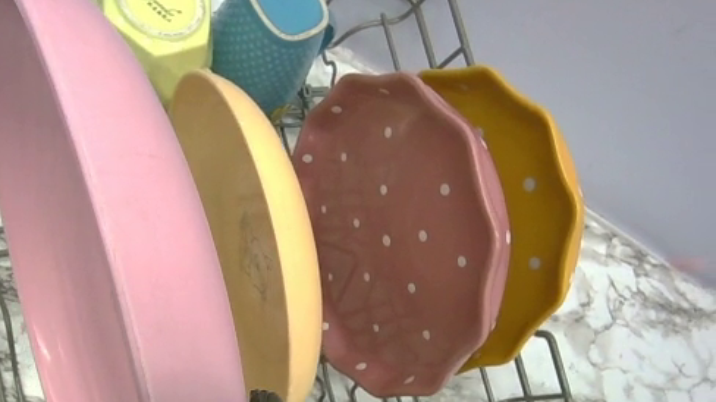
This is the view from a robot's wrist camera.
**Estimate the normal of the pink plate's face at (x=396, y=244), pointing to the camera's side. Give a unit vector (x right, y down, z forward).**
[-0.81, 0.08, -0.59]

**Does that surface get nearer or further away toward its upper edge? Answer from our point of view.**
nearer

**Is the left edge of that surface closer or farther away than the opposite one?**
farther away

